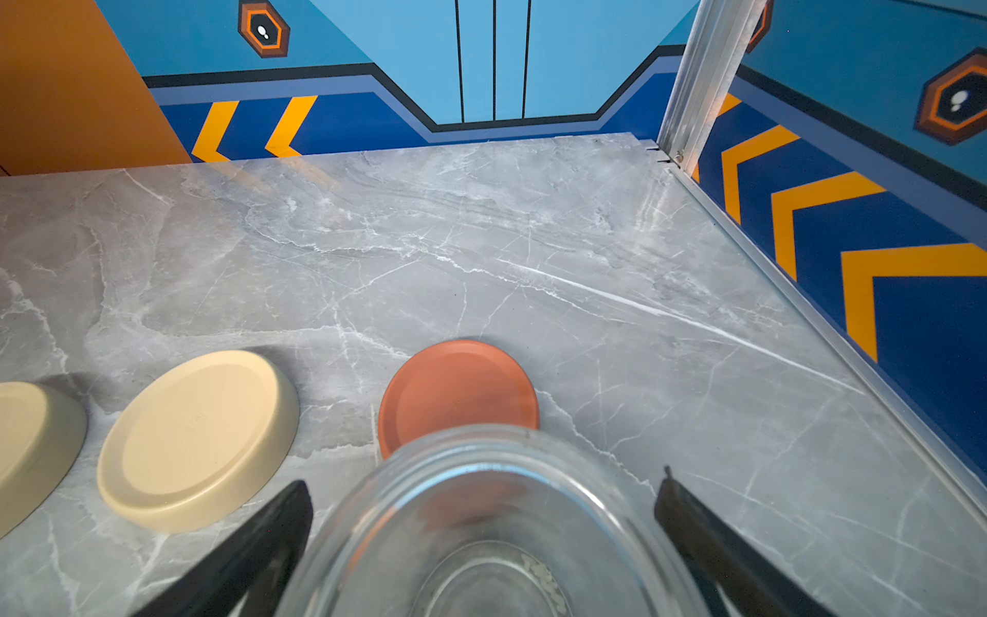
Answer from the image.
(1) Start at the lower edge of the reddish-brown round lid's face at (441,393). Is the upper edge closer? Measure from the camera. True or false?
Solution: false
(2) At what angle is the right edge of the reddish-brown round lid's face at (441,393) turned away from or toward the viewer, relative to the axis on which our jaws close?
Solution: 3° away from the viewer
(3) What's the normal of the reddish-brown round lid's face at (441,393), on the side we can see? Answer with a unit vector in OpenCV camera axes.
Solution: (0.07, -0.62, -0.79)
